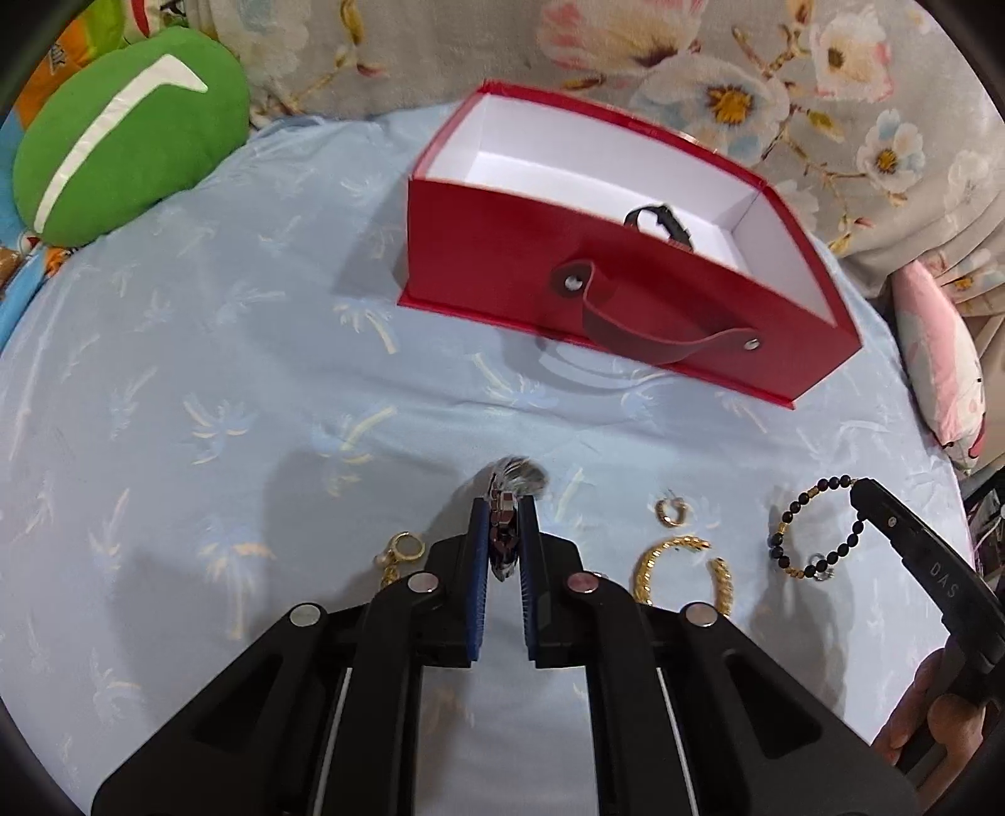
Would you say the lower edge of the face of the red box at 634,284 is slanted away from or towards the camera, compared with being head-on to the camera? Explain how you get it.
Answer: Normal (right, down, forward): x=-0.14, y=0.86, z=-0.49
Result: away from the camera
